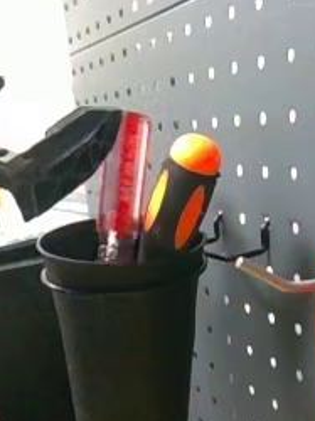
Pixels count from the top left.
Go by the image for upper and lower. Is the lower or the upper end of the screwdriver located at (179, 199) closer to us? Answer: upper
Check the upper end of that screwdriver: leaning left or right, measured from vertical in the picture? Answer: right
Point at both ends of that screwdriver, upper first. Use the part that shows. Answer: (202, 135) and (158, 261)
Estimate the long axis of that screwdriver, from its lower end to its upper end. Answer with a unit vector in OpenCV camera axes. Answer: [0.29, -0.85, -0.44]
